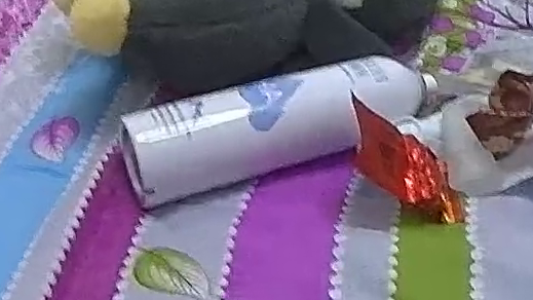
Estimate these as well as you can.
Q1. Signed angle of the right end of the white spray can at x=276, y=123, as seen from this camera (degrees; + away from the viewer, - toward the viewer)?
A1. 22

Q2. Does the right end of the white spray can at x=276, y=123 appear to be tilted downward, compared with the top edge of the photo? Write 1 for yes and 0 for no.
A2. 0

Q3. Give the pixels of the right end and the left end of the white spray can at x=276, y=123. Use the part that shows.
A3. x=426, y=72 and x=128, y=175

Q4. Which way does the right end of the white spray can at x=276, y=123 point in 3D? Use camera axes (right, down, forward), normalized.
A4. (0.89, -0.32, 0.34)

